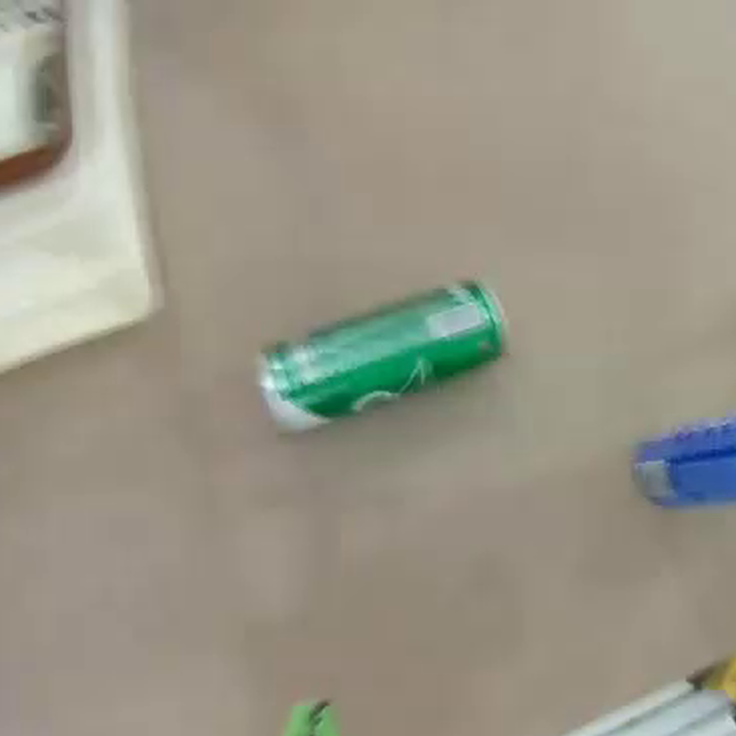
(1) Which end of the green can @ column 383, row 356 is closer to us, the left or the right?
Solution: Left
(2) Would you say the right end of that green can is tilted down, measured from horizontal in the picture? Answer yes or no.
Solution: No
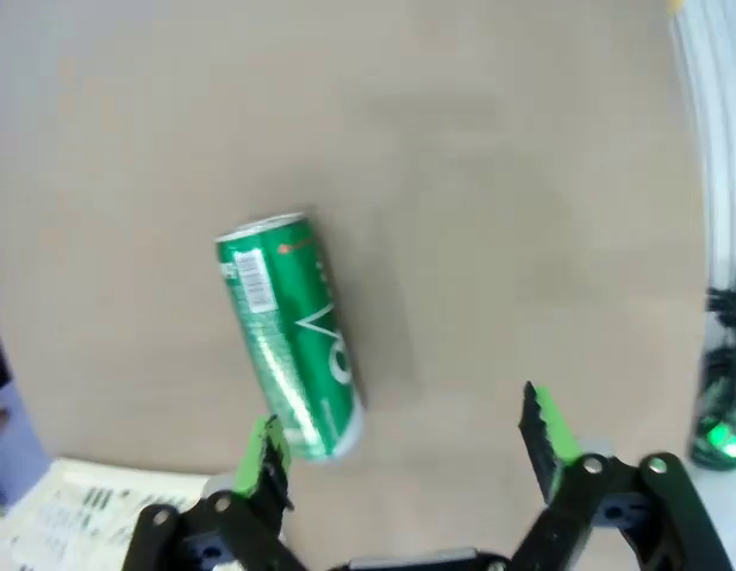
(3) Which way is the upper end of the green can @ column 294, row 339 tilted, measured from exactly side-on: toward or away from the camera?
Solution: Toward
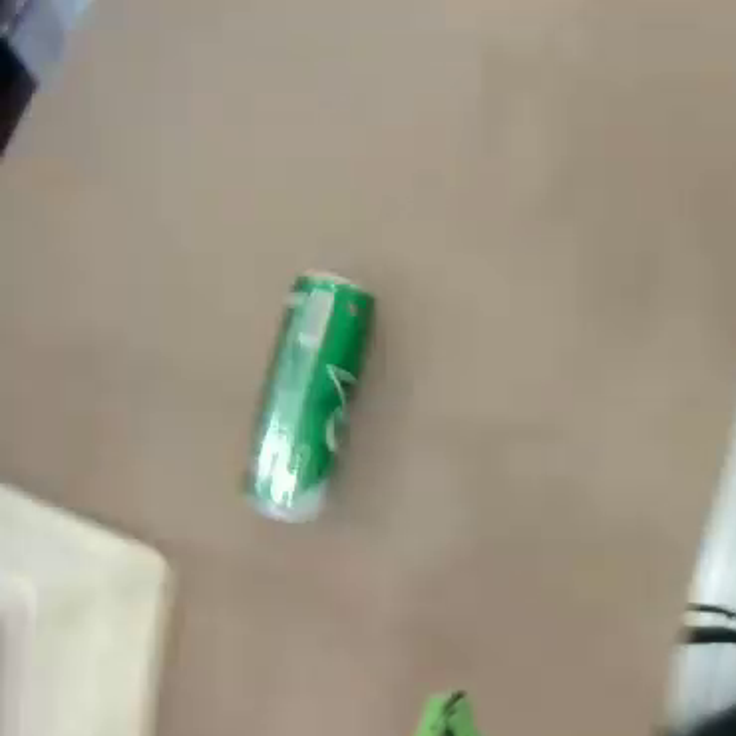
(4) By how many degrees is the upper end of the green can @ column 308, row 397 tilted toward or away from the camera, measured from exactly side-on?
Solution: Away by 5 deg
